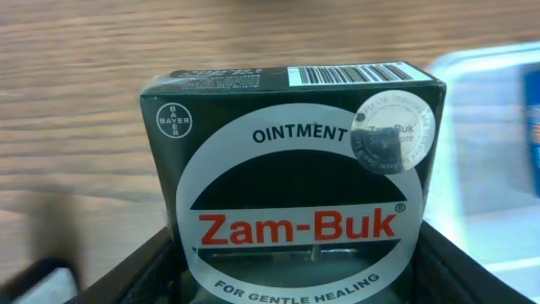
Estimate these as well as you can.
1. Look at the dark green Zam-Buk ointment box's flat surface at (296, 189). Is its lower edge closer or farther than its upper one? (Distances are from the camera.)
Farther.
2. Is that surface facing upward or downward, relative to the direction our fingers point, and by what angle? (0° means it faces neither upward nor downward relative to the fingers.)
Up by 9 degrees.
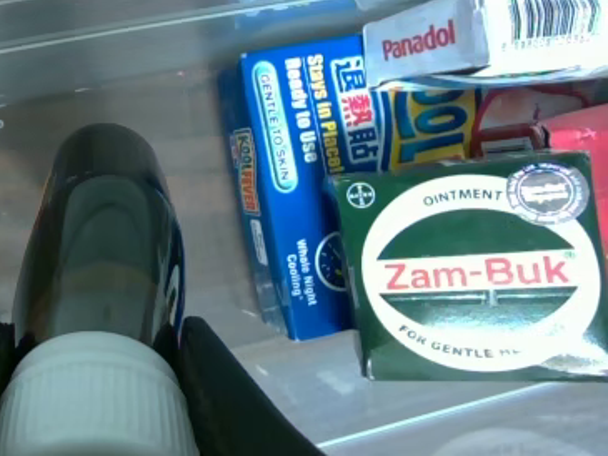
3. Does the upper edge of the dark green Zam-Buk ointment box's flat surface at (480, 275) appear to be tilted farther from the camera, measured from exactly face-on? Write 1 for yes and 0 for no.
0
